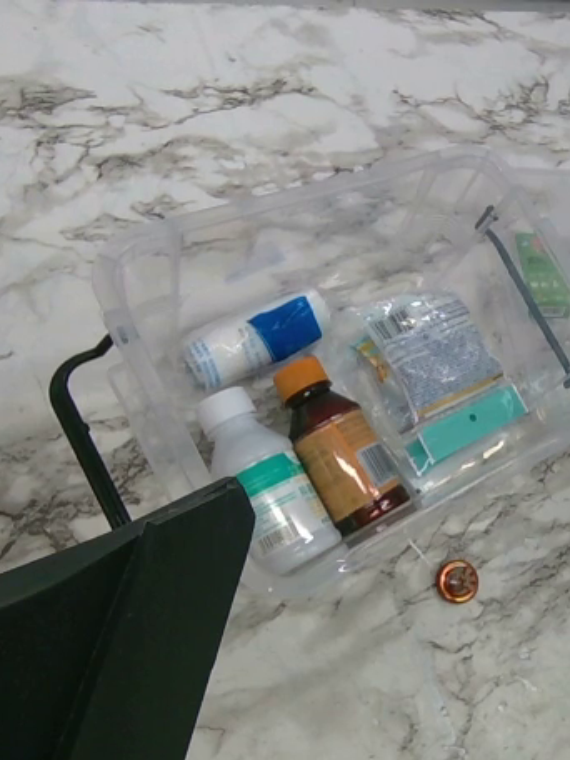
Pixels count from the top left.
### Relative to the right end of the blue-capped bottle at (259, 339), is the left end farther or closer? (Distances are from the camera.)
closer

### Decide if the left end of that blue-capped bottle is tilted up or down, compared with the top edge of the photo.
down

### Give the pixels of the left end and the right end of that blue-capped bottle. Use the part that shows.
(187, 371) and (328, 309)

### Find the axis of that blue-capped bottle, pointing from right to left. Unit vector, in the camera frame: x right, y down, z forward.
[-0.87, 0.43, -0.23]

